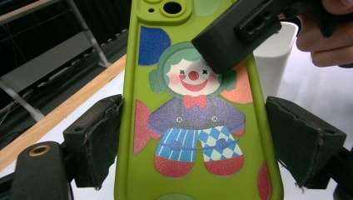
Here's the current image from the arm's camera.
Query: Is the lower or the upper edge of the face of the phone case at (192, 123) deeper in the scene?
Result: upper
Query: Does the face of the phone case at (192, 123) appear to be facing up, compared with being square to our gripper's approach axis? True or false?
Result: true
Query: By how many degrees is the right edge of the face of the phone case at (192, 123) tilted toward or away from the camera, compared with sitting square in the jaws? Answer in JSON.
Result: {"direction": "away", "degrees": 2}
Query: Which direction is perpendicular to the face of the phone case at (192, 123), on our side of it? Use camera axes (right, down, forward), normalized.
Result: x=0.04, y=-0.37, z=-0.93
